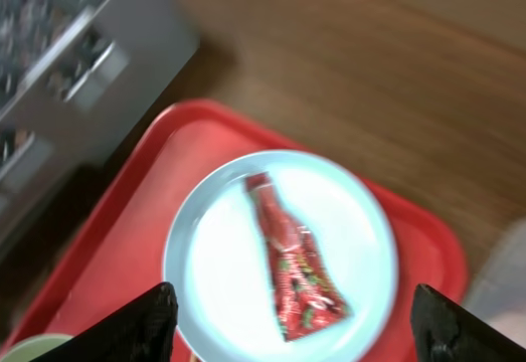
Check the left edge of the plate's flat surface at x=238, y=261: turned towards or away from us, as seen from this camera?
Away from us.
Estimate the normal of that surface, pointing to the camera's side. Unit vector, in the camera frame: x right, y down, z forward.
x=-0.20, y=-0.22, z=-0.96
